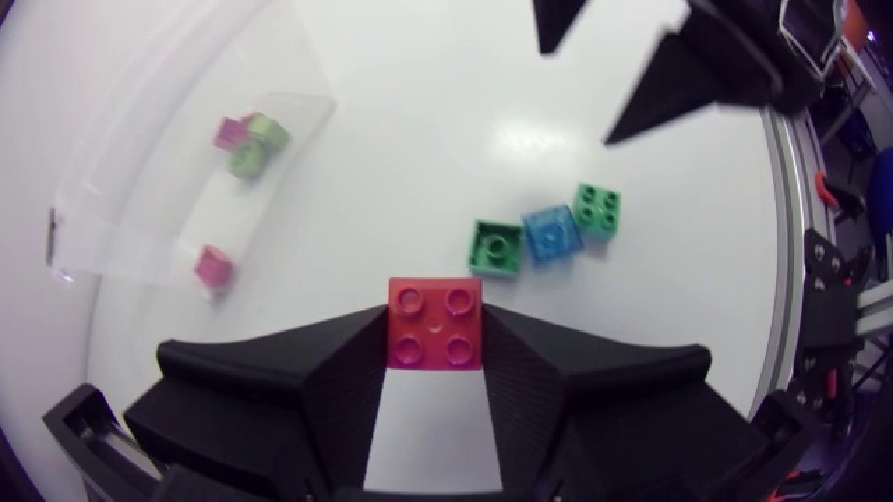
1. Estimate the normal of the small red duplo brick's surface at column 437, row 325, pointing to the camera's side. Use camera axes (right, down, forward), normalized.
x=0.01, y=-0.16, z=-0.99
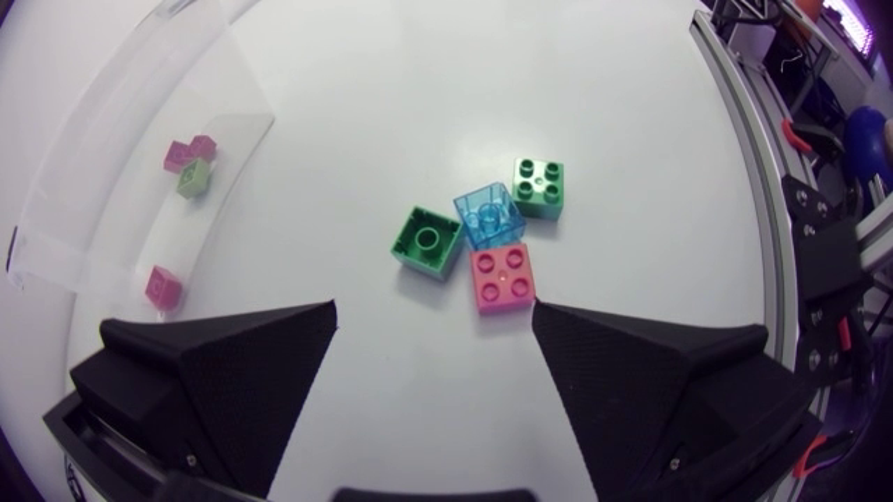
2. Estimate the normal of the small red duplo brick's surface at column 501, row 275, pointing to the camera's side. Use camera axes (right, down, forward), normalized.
x=-0.14, y=-0.33, z=-0.94
